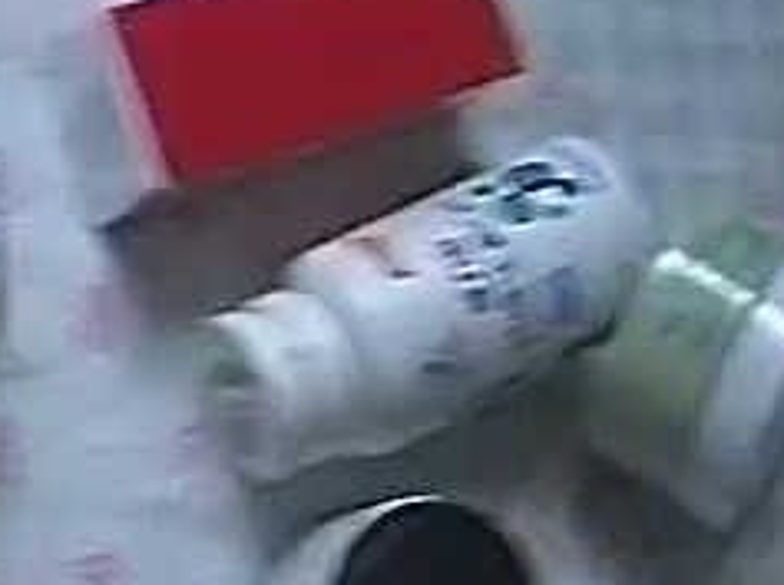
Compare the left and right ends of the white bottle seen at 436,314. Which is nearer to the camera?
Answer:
The left end
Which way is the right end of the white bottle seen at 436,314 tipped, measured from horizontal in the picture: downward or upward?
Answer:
Upward
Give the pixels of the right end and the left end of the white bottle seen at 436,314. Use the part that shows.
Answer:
648,196 and 219,425
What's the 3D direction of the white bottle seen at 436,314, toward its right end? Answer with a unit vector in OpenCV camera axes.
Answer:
x=0.84, y=-0.40, z=0.37
